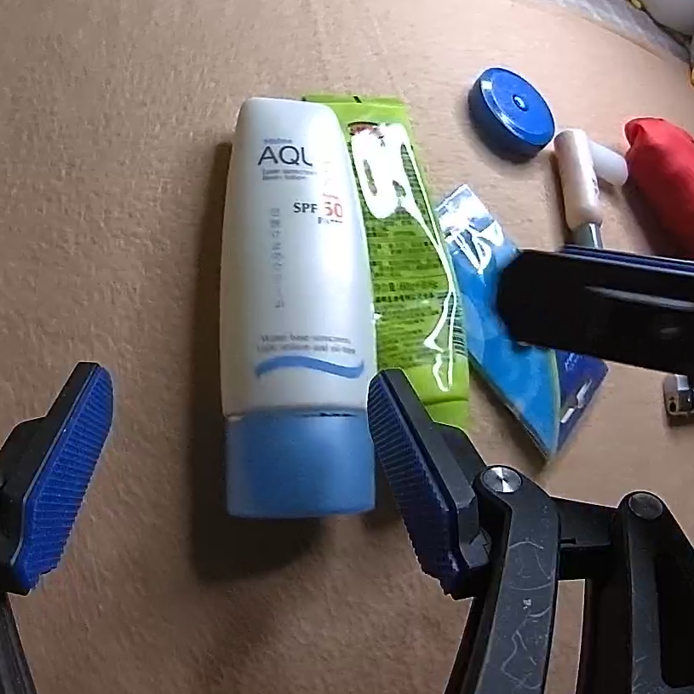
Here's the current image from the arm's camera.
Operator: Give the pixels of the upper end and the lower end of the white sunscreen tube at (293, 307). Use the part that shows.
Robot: (281, 96) and (300, 517)
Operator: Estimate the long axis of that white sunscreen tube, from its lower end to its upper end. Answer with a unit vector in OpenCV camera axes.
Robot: x=-0.08, y=-0.96, z=0.26
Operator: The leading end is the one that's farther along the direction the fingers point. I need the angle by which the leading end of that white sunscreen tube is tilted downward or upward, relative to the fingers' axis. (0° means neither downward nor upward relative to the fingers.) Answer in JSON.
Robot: {"direction": "up", "degrees": 47}
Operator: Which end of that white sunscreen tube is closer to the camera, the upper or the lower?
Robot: lower
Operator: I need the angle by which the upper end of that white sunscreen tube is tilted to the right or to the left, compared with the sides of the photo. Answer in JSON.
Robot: {"direction": "left", "degrees": 3}
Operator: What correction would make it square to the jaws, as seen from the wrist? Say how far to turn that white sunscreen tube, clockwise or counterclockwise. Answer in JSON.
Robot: {"turn": "none", "degrees": 0}
